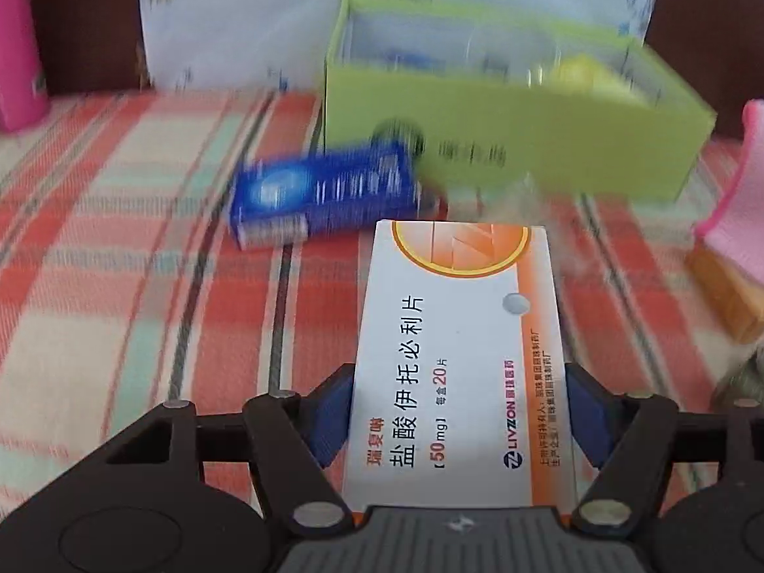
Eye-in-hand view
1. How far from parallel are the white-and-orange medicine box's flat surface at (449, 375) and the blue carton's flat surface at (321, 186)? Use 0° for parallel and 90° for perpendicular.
4°.
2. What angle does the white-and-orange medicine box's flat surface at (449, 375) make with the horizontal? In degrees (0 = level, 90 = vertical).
8°.
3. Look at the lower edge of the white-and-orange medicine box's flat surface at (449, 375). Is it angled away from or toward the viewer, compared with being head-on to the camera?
Toward the viewer.
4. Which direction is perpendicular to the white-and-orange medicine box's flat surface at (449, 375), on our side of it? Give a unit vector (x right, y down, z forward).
x=-0.06, y=-0.59, z=-0.80
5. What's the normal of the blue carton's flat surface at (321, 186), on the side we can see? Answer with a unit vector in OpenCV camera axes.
x=-0.13, y=-0.59, z=-0.80
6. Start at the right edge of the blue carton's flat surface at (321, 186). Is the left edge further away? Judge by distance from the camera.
Yes.
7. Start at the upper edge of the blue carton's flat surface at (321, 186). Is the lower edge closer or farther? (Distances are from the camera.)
Closer.
